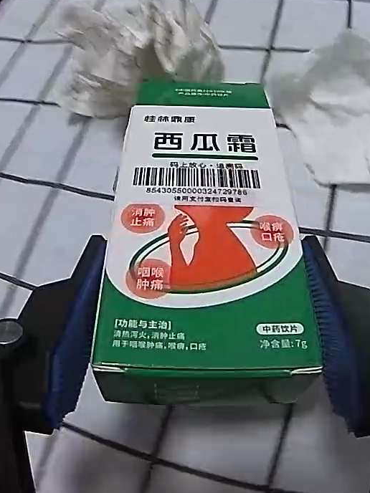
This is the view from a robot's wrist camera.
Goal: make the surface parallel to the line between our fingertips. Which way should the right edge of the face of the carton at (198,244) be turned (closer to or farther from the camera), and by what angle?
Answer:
Turn it closer to the camera by 3 degrees.
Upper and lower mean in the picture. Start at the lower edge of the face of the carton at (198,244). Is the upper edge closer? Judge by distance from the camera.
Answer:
No.
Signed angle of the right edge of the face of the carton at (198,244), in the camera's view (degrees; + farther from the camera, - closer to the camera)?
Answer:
3
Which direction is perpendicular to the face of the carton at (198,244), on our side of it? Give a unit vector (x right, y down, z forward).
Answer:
x=0.02, y=-0.61, z=-0.80
